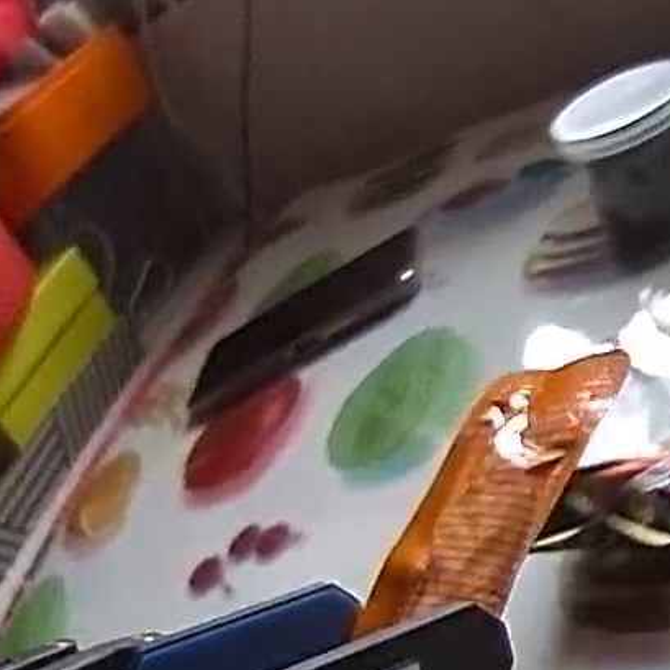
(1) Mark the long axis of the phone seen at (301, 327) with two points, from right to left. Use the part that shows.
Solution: (426, 254) and (179, 403)
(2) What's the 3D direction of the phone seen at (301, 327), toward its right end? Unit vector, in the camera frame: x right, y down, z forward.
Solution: [0.82, -0.45, -0.36]
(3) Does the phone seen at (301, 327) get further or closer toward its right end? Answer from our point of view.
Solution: Closer.
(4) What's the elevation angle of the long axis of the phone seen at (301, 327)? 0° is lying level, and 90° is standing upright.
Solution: 0 degrees.
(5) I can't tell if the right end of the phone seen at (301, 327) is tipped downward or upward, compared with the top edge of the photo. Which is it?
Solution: Upward.
